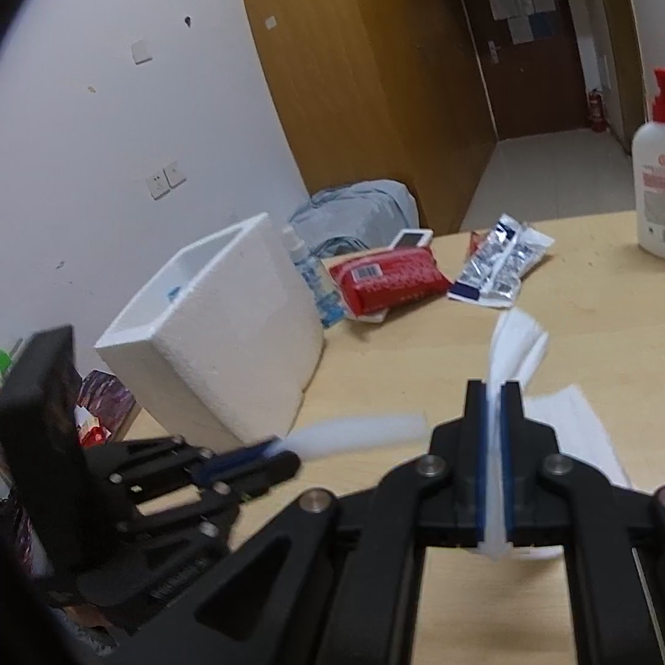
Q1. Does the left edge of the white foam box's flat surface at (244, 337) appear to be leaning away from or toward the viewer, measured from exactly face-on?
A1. Toward.

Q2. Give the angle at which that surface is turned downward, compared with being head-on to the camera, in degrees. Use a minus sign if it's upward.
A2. -6

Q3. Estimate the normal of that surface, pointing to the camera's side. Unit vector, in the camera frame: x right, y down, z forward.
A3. x=0.81, y=-0.09, z=-0.58

